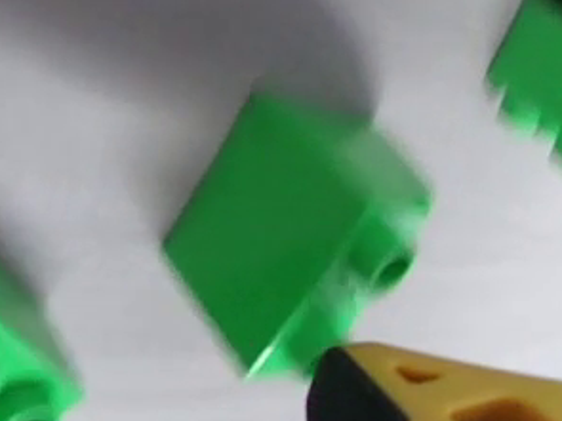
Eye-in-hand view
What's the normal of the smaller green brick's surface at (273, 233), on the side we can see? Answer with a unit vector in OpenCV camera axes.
x=-0.57, y=-0.09, z=-0.82
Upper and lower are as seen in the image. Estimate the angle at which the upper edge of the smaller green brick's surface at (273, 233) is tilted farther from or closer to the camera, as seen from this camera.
Farther from the camera by 5°
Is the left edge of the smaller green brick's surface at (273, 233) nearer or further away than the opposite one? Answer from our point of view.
Further away
